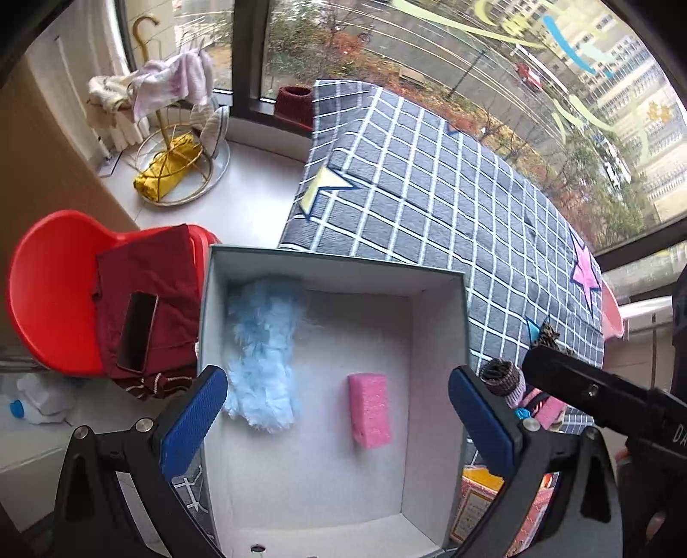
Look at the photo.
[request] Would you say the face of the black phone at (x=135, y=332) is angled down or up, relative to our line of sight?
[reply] up
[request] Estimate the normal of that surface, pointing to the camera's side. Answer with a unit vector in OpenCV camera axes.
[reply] x=0.27, y=-0.36, z=-0.89
